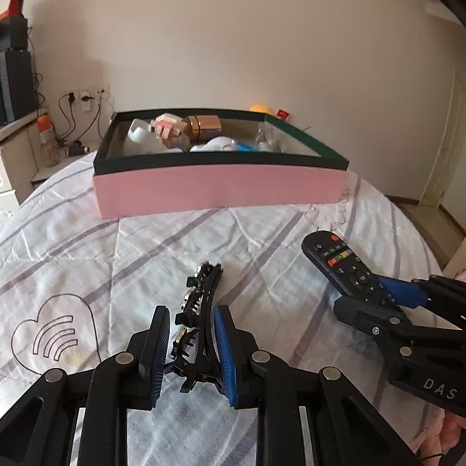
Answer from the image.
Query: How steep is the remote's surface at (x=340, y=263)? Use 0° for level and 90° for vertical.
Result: 1°.
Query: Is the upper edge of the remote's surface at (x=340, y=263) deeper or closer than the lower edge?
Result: Deeper.
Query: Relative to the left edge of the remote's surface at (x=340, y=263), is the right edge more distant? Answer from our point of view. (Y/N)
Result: Y
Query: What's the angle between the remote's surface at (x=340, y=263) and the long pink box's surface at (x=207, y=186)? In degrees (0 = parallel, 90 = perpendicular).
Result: 87°.
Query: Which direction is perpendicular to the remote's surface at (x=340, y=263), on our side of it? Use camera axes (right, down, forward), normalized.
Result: x=0.14, y=-0.76, z=-0.63
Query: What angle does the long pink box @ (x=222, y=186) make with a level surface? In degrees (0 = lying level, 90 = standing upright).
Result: 2°.
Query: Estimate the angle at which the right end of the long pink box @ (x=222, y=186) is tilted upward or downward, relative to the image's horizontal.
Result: Up by 3°.
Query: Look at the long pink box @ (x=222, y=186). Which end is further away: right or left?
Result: Right.
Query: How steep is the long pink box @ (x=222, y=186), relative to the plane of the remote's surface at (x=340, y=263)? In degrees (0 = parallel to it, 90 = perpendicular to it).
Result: 1°.
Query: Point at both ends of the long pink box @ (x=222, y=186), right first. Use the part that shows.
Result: (x=349, y=185) and (x=95, y=200)
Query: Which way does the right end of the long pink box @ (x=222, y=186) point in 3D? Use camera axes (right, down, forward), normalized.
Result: x=0.94, y=-0.11, z=0.33
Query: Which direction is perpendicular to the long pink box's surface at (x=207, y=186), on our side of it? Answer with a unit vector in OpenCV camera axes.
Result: x=0.32, y=0.60, z=-0.73
